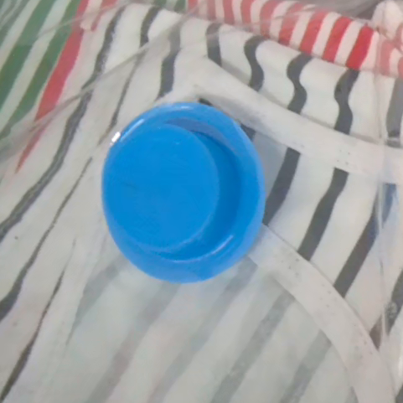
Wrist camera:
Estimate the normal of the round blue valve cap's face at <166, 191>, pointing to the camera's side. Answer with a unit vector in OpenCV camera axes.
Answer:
[-0.54, -0.22, -0.81]
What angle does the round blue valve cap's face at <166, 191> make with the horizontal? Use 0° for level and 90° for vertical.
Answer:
10 deg
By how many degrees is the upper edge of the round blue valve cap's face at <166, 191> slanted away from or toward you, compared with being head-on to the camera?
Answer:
16 deg away
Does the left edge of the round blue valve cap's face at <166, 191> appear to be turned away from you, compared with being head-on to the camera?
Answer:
Yes
